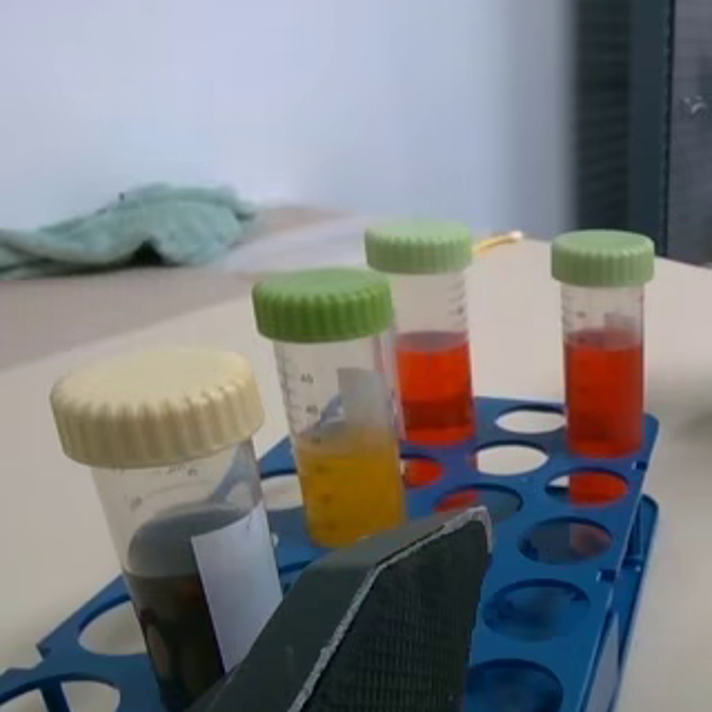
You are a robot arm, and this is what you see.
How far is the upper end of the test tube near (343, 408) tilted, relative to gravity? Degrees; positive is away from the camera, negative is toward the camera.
-5

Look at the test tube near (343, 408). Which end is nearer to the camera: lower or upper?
upper

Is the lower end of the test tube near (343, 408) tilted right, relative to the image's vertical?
yes

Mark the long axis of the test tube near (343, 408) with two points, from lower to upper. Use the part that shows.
(365, 541) and (321, 269)

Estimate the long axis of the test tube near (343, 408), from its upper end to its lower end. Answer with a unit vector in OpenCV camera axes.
x=0.11, y=0.91, z=0.41

